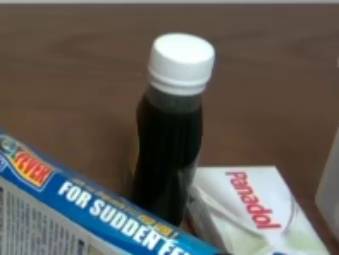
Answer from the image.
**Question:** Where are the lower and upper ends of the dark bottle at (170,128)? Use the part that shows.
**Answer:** (155,220) and (185,36)

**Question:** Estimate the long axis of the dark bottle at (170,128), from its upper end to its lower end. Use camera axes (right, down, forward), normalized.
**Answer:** x=-0.14, y=0.86, z=0.49

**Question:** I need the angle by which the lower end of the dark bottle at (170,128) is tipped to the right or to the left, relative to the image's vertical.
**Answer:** 9 degrees left

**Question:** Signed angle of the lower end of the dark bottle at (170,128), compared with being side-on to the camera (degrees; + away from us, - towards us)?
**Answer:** 30

